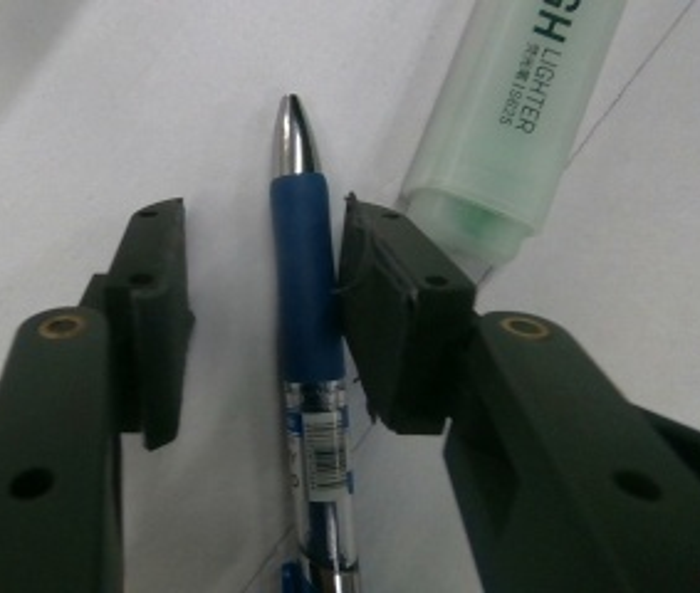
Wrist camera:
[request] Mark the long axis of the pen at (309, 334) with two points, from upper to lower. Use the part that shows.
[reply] (290, 94) and (328, 591)
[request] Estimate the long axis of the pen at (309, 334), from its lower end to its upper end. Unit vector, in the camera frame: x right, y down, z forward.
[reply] [-0.08, -1.00, 0.02]
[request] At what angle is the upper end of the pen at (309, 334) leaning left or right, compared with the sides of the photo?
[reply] left by 4 degrees
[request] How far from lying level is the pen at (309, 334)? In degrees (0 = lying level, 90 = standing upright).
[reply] 2 degrees
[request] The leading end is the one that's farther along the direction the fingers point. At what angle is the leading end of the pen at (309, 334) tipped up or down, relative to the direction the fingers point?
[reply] up by 70 degrees
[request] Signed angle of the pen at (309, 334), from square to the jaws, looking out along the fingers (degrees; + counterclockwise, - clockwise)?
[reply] 4
